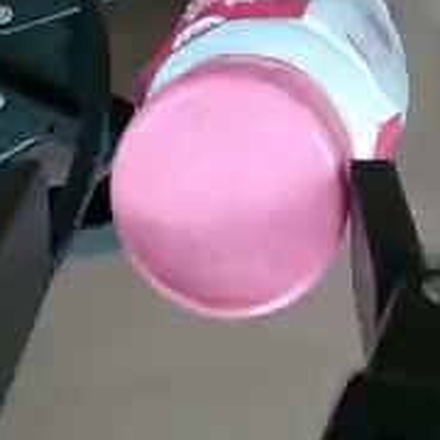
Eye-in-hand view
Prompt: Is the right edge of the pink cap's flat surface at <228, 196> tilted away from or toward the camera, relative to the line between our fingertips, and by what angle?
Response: 6° toward.

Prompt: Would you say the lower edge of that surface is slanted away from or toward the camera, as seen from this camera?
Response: Away.

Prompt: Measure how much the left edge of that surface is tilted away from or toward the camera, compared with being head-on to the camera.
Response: 8° away.

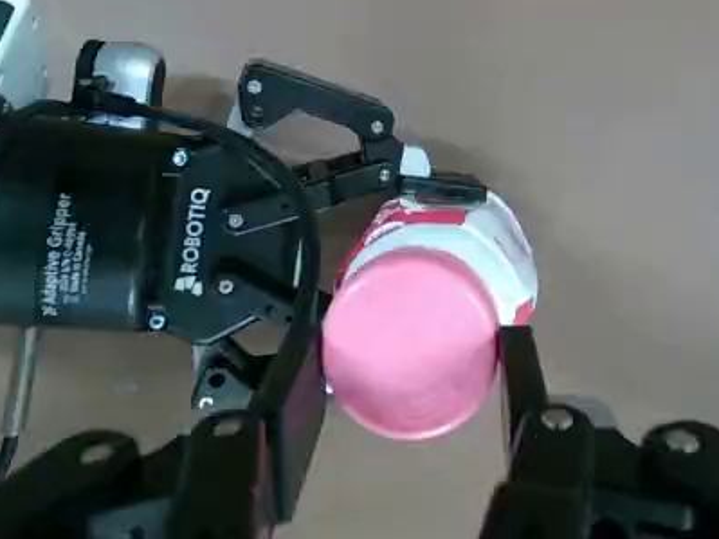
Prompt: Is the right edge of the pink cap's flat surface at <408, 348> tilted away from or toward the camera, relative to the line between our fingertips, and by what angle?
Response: 1° away.

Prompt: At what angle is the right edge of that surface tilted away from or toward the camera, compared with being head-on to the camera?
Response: 3° toward.

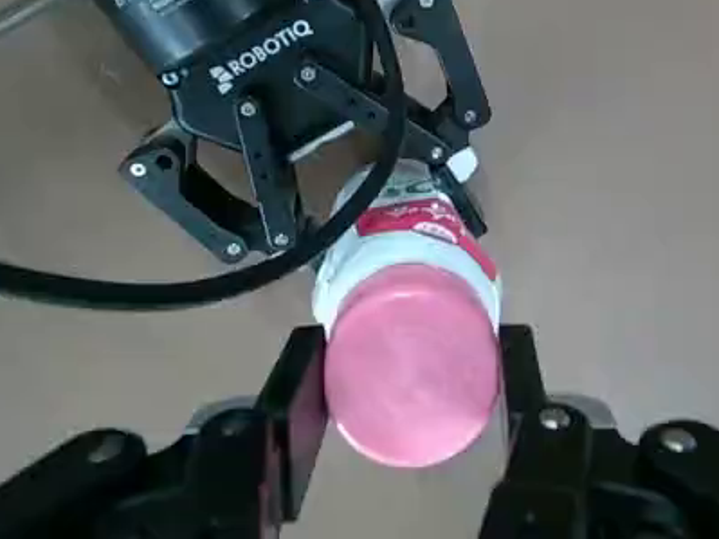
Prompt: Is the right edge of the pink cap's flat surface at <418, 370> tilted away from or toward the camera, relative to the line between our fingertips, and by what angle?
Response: 6° away.

